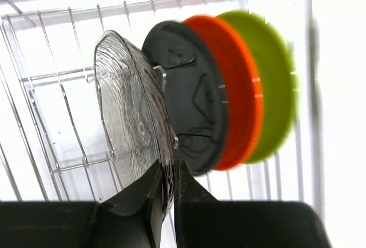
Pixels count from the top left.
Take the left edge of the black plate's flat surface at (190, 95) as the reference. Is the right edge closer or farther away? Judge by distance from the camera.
Closer
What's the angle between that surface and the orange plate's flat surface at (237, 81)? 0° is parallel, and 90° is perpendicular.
4 degrees
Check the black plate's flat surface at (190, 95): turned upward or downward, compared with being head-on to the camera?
Down
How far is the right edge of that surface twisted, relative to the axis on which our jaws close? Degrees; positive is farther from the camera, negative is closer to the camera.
-53
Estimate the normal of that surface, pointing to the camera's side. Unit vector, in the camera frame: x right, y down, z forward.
[-0.80, 0.24, -0.56]
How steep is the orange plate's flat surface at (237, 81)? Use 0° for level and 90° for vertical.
69 degrees
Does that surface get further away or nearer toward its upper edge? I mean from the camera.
Nearer
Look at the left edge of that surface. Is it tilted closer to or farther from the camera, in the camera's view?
Farther
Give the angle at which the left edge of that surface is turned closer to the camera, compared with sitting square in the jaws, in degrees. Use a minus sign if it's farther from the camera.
-57
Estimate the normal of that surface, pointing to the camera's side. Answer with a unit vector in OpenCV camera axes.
[-0.83, 0.22, -0.50]
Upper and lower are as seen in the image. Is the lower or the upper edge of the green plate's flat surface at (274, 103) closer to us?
Upper
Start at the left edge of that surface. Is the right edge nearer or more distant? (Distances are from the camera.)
Nearer
